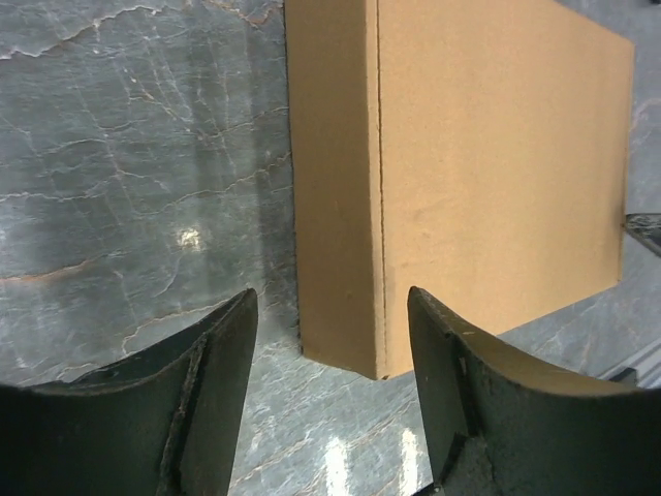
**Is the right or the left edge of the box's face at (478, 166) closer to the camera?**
The left edge

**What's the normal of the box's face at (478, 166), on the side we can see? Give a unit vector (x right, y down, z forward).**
[0.58, 0.08, -0.81]

